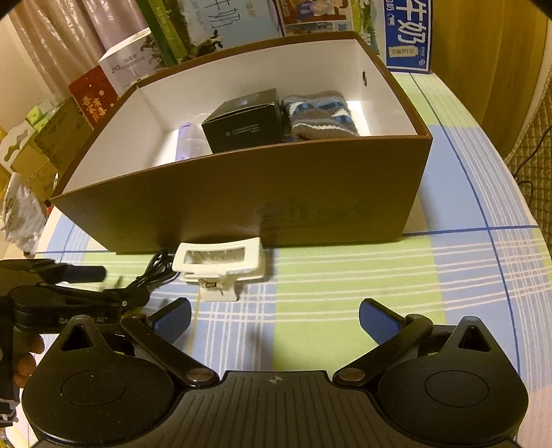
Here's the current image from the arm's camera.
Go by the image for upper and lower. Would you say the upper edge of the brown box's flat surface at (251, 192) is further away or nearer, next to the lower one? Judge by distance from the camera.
Nearer.
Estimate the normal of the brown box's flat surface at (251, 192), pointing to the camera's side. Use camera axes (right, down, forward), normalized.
(-0.06, 0.84, -0.54)
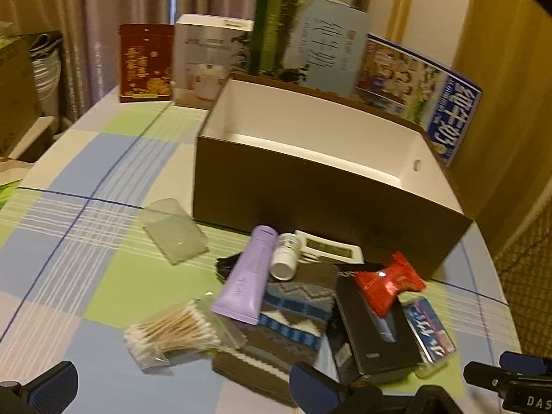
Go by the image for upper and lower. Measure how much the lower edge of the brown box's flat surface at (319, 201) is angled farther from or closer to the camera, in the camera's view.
38° farther.
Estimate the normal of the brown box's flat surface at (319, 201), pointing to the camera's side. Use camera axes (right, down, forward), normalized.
(-0.07, 0.63, -0.78)
